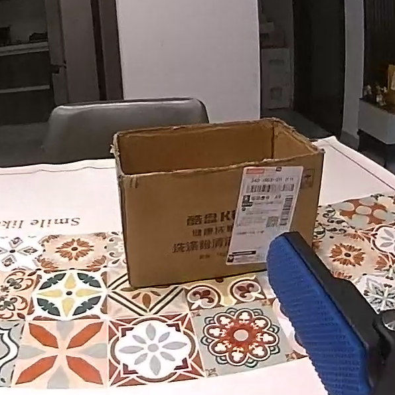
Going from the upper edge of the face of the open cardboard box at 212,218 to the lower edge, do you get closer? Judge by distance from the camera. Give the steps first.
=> Normal (right, down, forward): (0.22, 0.46, -0.86)
Result: no
